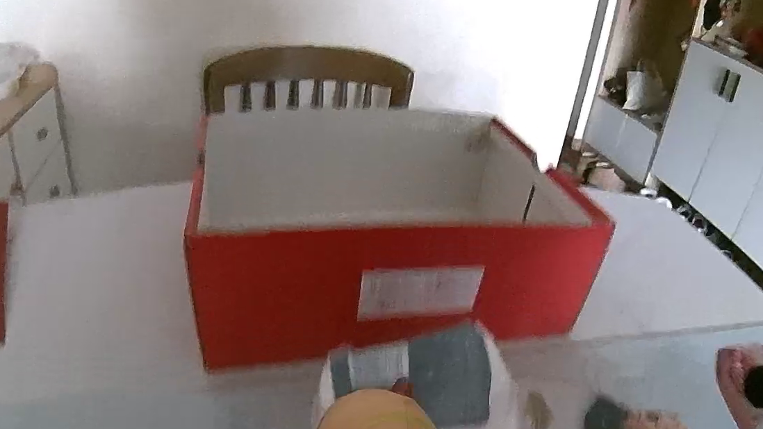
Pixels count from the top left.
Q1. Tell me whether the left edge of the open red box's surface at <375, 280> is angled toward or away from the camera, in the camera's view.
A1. Toward the camera.

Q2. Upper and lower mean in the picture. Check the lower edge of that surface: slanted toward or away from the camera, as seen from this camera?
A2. Away from the camera.

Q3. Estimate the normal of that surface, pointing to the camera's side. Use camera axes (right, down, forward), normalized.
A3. (0.24, 0.54, -0.81)

